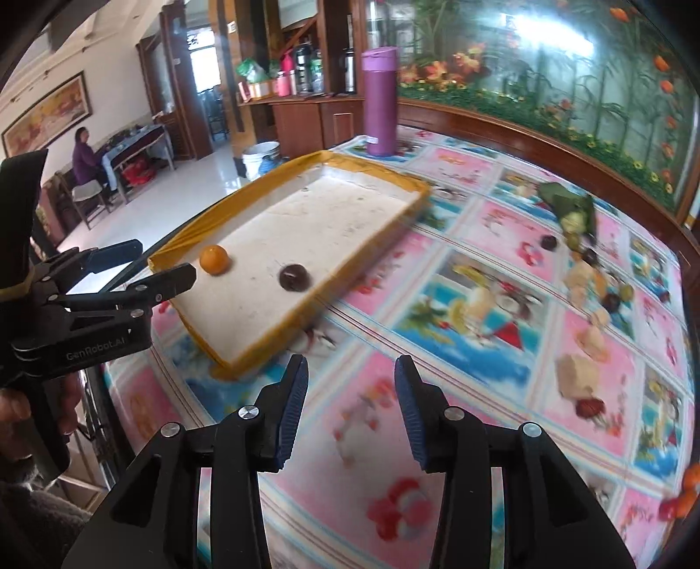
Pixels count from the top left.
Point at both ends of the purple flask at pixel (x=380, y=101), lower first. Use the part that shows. (x=382, y=156) and (x=377, y=47)
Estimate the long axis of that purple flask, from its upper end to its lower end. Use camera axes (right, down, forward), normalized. [0.08, 0.68, 0.73]
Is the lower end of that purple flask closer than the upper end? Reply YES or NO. NO
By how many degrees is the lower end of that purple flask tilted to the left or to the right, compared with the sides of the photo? right by 3°
